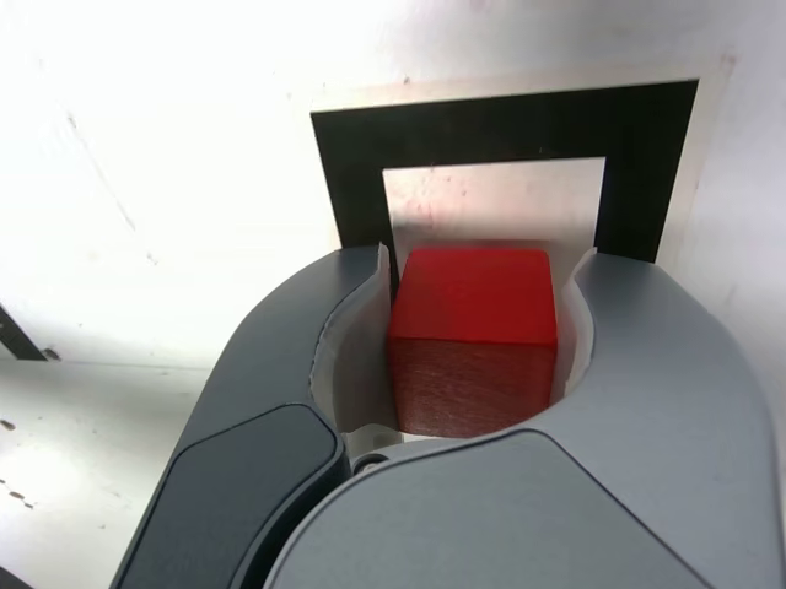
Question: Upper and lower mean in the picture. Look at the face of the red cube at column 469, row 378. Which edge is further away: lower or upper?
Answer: The lower edge.

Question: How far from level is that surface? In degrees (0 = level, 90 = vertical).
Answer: 6°.

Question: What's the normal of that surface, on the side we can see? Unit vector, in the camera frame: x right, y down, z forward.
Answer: (-0.19, 0.55, -0.82)

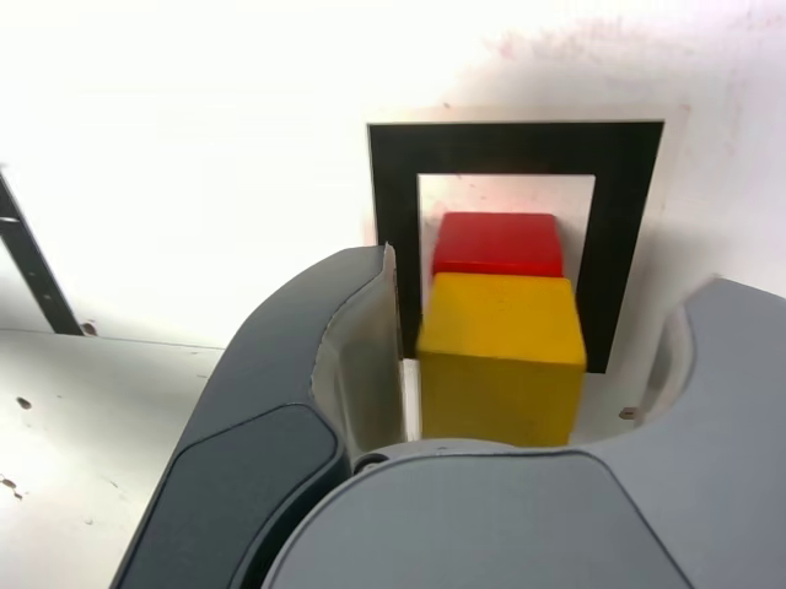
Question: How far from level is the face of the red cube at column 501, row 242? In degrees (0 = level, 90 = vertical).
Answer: 90°.

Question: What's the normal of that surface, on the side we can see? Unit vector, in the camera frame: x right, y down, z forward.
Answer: (-0.07, -0.84, -0.53)

